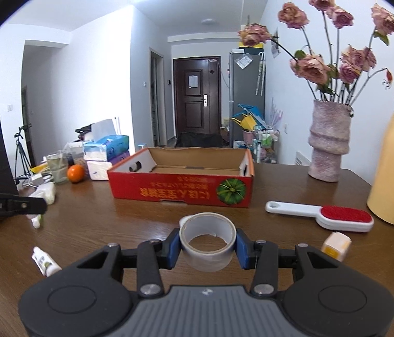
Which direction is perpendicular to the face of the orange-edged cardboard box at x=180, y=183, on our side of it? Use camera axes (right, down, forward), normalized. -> (-0.20, 0.38, -0.90)
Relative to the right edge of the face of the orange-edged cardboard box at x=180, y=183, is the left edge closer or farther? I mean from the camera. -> farther
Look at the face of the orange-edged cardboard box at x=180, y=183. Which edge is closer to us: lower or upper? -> upper
